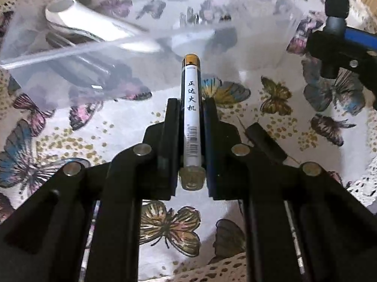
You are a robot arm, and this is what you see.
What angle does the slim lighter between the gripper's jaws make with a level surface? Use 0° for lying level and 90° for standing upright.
17°
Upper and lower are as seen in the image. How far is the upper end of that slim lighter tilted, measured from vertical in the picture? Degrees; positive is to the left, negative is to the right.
1
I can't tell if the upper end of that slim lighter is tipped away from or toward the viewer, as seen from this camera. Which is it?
away
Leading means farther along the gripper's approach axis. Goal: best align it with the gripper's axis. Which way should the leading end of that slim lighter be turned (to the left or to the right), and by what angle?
0°
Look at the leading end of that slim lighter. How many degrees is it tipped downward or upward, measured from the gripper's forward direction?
up by 13°
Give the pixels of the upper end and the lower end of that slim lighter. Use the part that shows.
(191, 54) and (192, 190)
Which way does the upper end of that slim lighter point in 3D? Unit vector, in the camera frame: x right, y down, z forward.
x=0.00, y=-0.79, z=0.62
